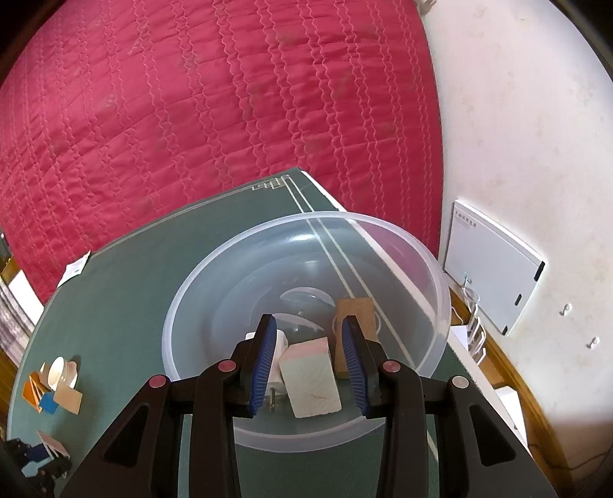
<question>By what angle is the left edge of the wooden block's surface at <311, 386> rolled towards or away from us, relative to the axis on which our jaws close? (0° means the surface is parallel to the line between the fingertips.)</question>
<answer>away by 4 deg</answer>
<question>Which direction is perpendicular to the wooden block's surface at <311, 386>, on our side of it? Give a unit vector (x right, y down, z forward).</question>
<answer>x=-0.07, y=-0.20, z=-0.98</answer>
